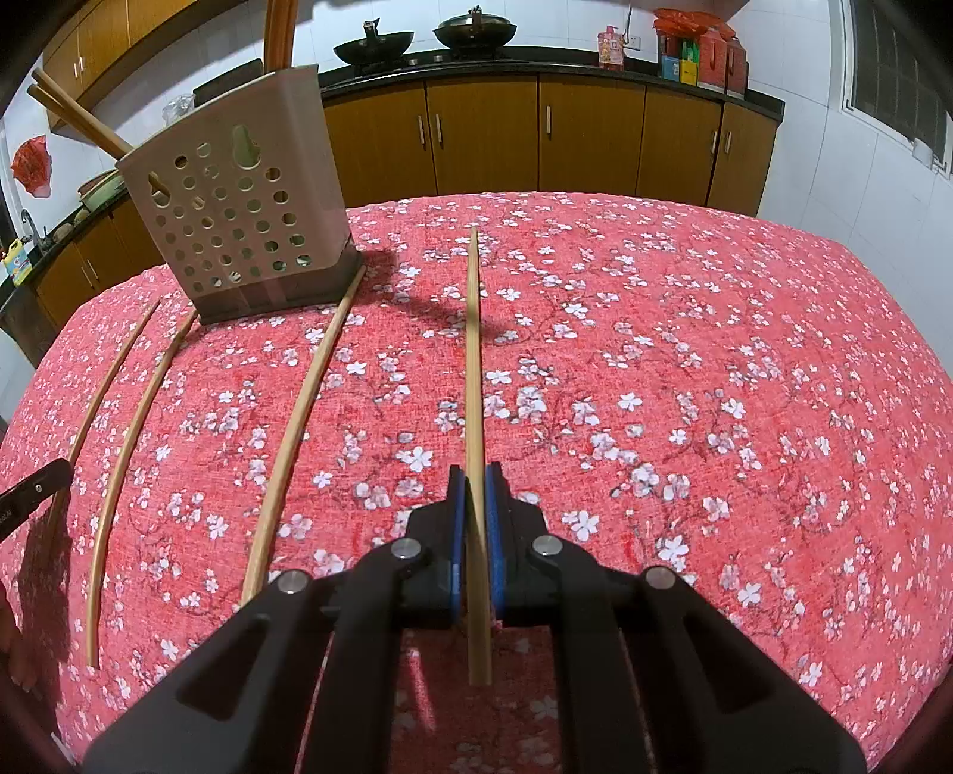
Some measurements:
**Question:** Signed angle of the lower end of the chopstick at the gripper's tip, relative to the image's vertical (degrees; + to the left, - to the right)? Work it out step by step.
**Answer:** Ends: lower <479, 685>; upper <471, 226>
Result: -1

